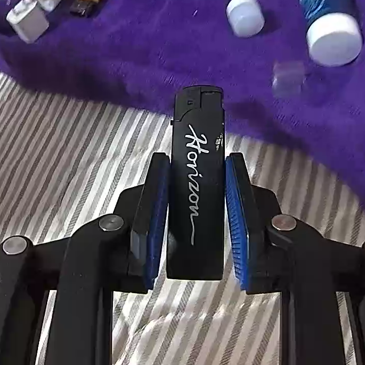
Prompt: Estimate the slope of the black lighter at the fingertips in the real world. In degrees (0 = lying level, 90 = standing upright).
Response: 7°.

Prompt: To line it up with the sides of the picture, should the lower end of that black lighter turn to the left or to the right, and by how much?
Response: Turn it to the right by 1°.

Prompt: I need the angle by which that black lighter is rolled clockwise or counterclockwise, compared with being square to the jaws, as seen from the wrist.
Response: Clockwise by 2°.

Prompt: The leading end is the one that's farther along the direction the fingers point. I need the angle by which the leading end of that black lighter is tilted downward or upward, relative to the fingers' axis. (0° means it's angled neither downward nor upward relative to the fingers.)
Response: Upward by 48°.

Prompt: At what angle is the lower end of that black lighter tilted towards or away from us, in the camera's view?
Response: Towards us by 10°.

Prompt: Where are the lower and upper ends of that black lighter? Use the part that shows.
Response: <194, 279> and <198, 85>

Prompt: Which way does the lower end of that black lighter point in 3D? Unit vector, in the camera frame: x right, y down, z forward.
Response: x=-0.04, y=0.99, z=-0.16

